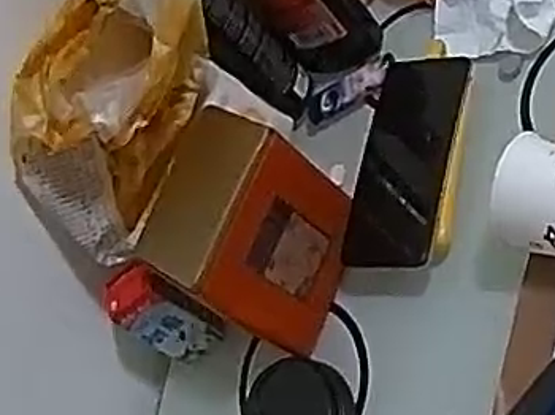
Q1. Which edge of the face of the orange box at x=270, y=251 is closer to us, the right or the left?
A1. Left.

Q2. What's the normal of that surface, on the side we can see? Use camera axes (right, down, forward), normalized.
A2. [0.60, 0.24, -0.76]

